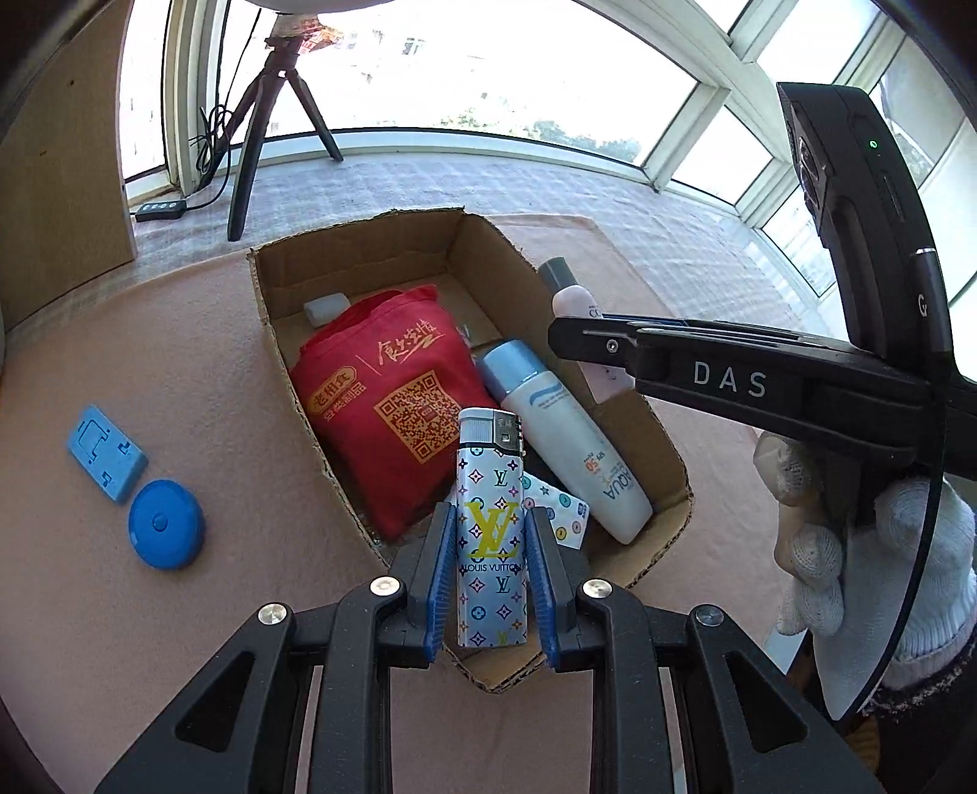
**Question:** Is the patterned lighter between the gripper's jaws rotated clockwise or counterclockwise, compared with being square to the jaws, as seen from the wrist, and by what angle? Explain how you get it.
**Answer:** Ends: upper <487, 408>; lower <492, 647>
Axis, lower to upper (right, down, forward): [-0.02, -0.92, 0.38]
Fingers: [-0.01, -0.21, 0.98]
Result: 2 deg counterclockwise

